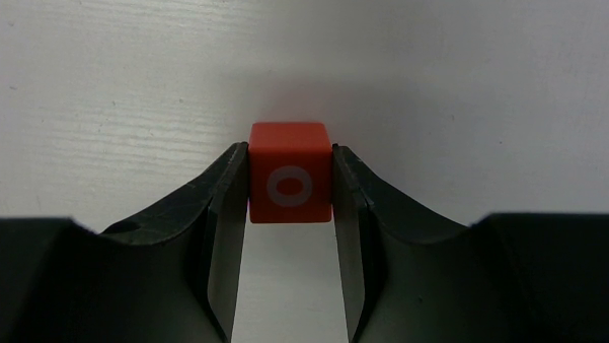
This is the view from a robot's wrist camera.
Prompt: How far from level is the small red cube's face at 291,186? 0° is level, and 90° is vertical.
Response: 2 deg

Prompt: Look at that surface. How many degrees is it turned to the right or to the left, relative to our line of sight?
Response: to the right by 3 deg

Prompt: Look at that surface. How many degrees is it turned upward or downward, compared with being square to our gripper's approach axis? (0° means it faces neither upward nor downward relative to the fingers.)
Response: upward by 35 deg

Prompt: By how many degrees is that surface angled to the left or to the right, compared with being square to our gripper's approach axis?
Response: to the right by 4 deg

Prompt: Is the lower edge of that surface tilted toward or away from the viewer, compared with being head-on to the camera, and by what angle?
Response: away from the viewer by 26 deg

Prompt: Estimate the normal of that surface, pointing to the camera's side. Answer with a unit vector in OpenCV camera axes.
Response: [0.08, 0.41, -0.91]

